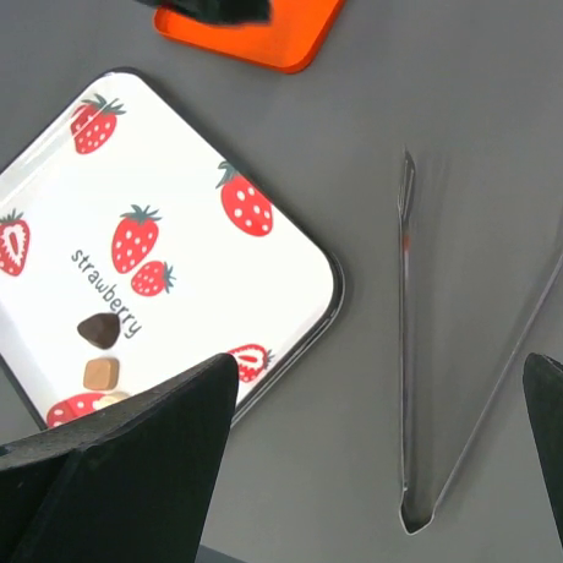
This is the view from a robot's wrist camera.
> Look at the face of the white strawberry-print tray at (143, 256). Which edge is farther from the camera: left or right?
Left.
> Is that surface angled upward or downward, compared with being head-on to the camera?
Up.
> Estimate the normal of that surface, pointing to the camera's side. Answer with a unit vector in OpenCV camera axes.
x=-0.40, y=-0.27, z=-0.87
